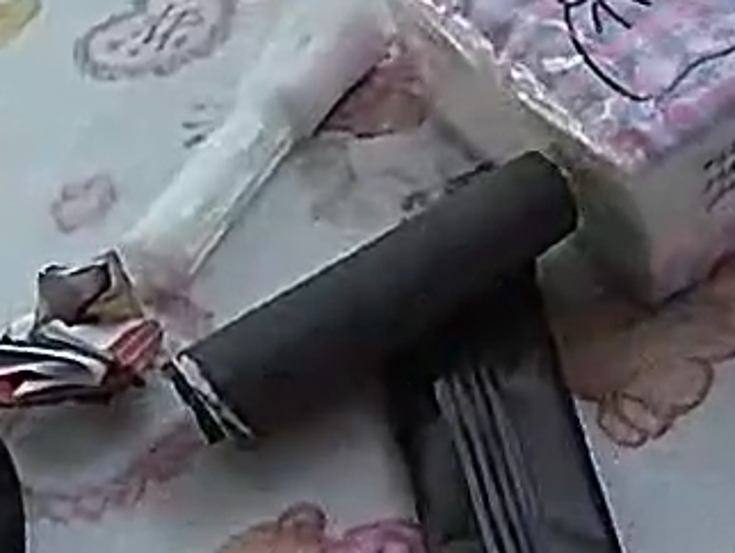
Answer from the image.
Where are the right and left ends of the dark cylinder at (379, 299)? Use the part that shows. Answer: (565, 179) and (194, 420)
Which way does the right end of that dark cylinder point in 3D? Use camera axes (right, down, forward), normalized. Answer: x=0.83, y=-0.53, z=0.16
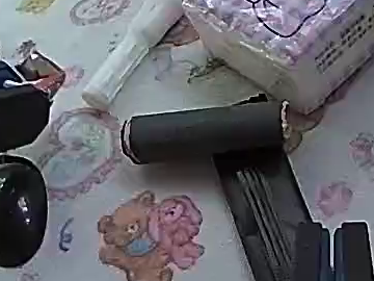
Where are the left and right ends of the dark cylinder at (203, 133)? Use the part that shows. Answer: (121, 144) and (286, 121)
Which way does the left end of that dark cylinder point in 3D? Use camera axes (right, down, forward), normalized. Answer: x=-0.96, y=0.13, z=0.23
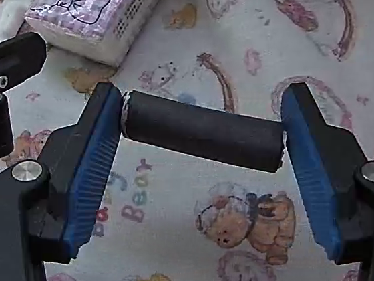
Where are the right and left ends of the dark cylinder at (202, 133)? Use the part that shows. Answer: (284, 152) and (120, 110)
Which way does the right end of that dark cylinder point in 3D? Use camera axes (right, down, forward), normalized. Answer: x=0.96, y=0.26, z=-0.13
